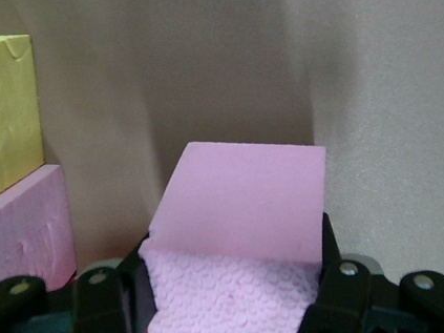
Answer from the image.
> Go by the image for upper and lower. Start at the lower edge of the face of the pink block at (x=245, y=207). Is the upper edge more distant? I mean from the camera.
Yes.
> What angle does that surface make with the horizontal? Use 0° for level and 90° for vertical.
77°.
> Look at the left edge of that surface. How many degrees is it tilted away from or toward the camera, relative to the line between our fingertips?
Away by 1°.
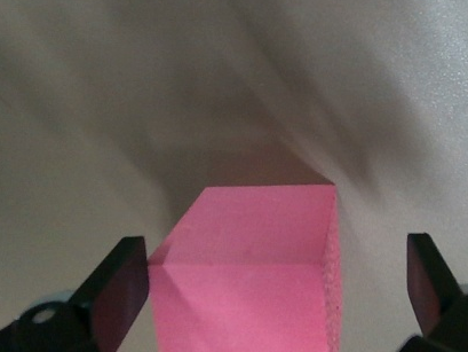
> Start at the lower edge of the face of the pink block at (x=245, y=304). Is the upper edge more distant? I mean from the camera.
No.
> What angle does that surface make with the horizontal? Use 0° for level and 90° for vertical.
5°.
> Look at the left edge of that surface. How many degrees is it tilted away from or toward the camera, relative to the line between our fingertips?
Away by 7°.
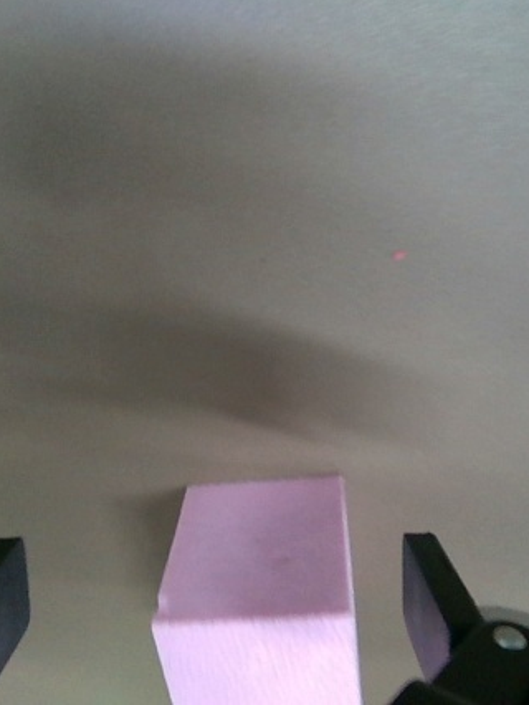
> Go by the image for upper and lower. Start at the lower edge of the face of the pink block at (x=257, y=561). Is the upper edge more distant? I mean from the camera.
Yes.
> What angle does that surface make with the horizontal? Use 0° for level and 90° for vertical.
86°.
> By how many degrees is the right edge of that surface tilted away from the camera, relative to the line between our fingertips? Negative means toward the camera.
-7
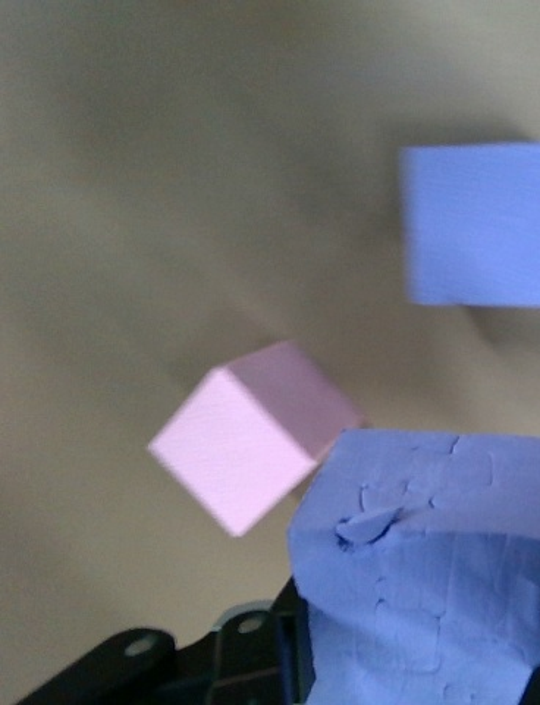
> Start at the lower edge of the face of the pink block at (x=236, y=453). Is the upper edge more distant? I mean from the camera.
No.
